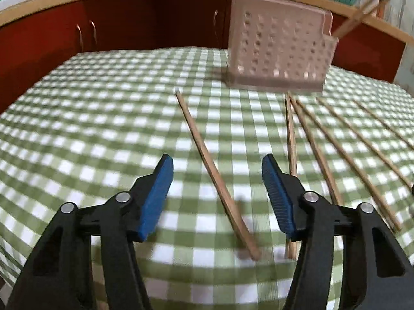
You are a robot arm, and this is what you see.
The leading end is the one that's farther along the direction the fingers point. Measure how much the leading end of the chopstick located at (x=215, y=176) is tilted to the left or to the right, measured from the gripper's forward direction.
22° left
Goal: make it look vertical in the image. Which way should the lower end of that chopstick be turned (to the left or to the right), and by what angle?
turn it 25° left
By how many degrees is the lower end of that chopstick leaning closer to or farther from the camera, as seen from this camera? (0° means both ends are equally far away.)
41° closer
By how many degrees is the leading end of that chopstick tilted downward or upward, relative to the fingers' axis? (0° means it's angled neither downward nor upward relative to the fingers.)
21° up
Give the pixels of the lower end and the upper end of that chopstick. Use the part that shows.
(x=257, y=260) and (x=177, y=89)
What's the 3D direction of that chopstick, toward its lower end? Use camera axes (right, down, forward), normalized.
[0.32, 0.71, -0.63]
